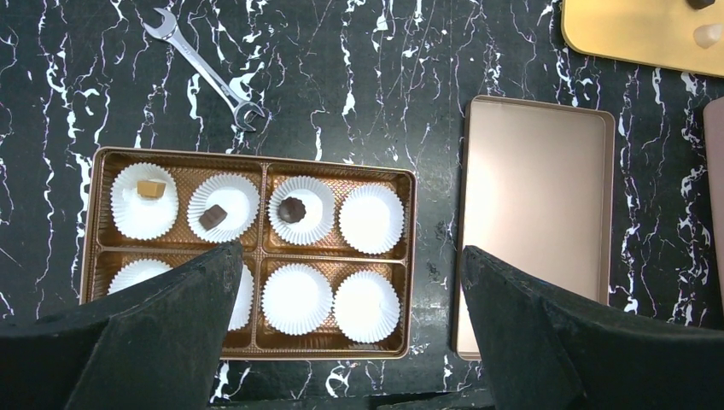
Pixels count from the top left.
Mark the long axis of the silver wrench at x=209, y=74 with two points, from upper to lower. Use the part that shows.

x=150, y=11 and x=258, y=127

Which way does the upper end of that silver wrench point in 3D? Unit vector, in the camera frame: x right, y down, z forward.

x=-0.68, y=-0.73, z=-0.09

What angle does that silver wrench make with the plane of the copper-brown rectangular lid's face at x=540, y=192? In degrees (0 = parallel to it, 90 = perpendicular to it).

0°

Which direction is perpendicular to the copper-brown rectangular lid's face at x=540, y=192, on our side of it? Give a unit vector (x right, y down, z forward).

x=0.16, y=-0.04, z=-0.99

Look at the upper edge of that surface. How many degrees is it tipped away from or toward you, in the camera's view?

away from me by 5°

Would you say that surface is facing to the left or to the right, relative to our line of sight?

to the right

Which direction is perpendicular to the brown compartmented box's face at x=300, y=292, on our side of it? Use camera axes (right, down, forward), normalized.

x=0.12, y=-0.06, z=-0.99

